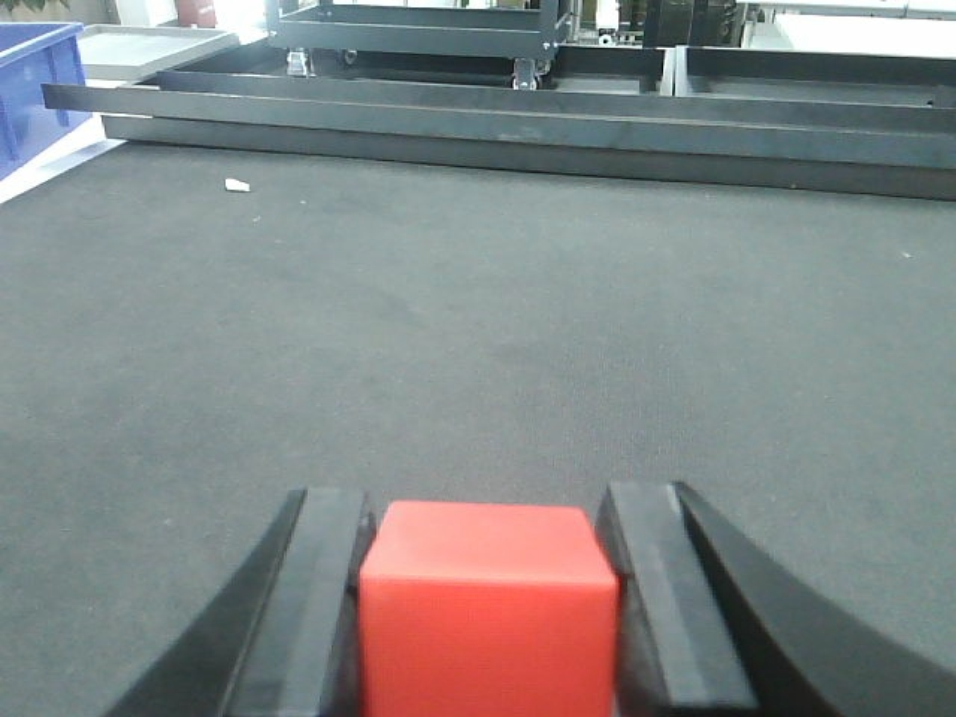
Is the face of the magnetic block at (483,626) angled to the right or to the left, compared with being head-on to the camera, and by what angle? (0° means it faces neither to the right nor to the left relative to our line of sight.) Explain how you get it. Normal (right, down, forward): [-0.03, 0.18, -0.98]
Result: left by 2°
